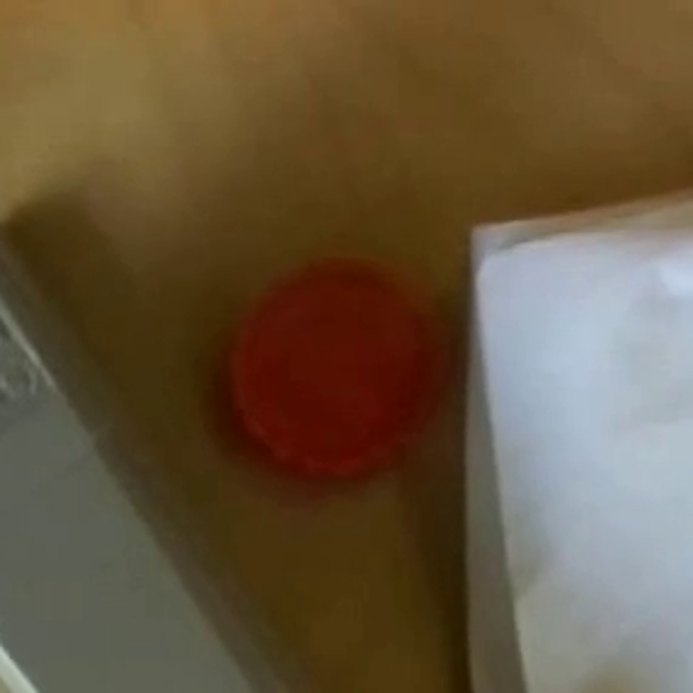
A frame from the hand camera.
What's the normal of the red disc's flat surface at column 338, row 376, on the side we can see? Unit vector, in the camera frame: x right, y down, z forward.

[0.04, -0.15, -0.99]

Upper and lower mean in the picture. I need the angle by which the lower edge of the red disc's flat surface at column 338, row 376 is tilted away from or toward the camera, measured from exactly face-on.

toward by 8 degrees

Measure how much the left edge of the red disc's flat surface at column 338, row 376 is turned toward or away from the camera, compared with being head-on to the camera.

toward by 2 degrees

